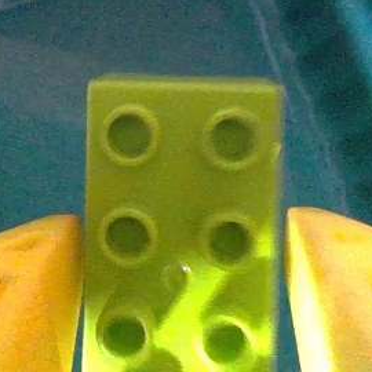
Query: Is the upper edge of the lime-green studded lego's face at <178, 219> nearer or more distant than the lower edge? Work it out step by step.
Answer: Normal (right, down, forward): (0.01, 0.27, -0.96)
Result: nearer
